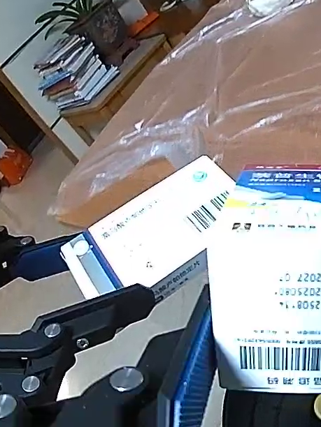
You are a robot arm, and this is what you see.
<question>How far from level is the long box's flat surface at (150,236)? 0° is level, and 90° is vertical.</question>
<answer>22 degrees</answer>
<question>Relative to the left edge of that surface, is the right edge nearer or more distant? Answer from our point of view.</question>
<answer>nearer</answer>
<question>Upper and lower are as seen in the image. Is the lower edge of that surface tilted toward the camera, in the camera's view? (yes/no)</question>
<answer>yes</answer>
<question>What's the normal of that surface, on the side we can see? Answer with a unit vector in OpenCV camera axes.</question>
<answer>[-0.27, -0.59, -0.76]</answer>
